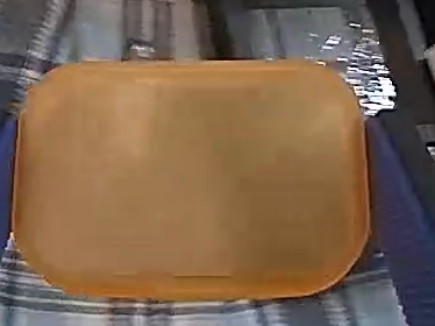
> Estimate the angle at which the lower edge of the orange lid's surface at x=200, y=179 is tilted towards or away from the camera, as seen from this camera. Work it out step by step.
Normal (right, down, forward): x=0.10, y=-0.26, z=-0.96
Result: 14° towards the camera
